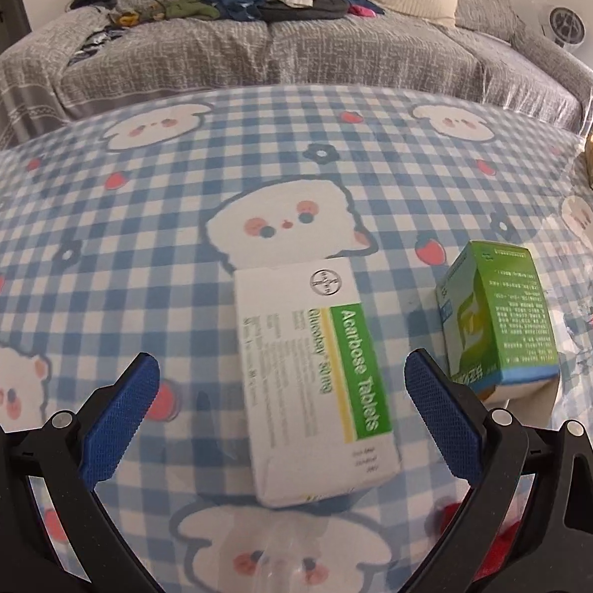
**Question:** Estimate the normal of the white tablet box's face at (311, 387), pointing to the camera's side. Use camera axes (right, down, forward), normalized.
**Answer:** [0.04, -0.46, -0.89]

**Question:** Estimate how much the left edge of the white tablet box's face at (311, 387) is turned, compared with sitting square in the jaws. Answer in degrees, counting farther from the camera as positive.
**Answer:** 1

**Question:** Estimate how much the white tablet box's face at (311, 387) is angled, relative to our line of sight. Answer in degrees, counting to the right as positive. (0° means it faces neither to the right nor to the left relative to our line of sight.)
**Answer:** 5

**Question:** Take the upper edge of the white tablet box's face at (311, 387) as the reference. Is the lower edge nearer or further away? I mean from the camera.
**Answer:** Nearer

